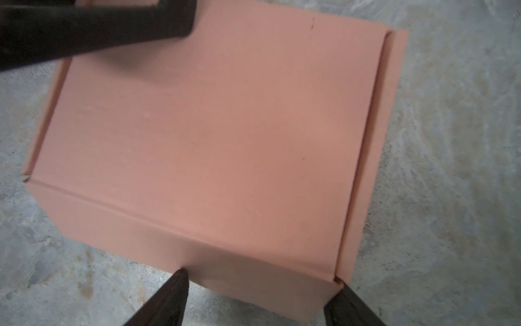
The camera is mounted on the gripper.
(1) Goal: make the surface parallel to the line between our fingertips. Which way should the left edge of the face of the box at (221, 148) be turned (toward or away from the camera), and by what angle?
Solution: Turn it 3° toward the camera
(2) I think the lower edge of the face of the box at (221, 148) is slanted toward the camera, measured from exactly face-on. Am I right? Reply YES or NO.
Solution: YES
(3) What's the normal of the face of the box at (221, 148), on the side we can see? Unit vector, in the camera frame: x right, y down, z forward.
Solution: (0.01, -0.18, -0.98)
